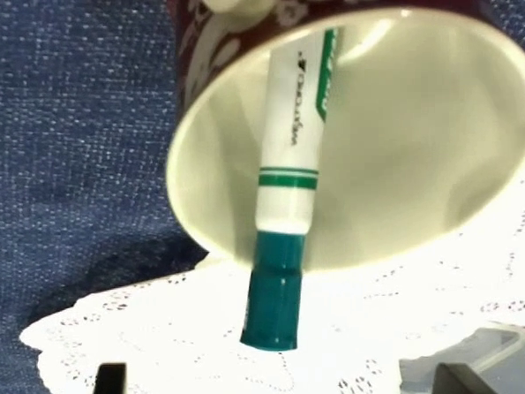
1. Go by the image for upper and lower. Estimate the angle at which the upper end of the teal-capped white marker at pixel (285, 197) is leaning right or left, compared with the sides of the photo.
7 deg right
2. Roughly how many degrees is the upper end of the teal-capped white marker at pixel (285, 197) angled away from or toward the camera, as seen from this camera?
1 deg toward
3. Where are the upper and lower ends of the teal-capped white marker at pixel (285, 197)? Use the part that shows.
(305, 29) and (266, 350)
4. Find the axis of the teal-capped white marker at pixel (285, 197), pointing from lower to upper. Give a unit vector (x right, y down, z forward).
(0.10, -0.99, -0.03)
